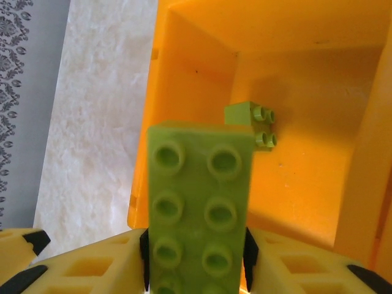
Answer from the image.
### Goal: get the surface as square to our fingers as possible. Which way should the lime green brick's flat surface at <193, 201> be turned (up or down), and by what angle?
Turn it down by 11 degrees

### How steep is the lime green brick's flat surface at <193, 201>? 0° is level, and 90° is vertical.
37 degrees

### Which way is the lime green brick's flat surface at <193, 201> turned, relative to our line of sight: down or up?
Down

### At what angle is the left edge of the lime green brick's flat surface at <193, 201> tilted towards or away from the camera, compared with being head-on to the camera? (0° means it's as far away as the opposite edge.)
Away by 8 degrees

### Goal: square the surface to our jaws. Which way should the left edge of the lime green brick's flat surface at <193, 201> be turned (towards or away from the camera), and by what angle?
Turn it towards the camera by 6 degrees

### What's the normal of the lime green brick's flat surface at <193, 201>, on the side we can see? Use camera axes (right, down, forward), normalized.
x=-0.11, y=0.24, z=-0.96

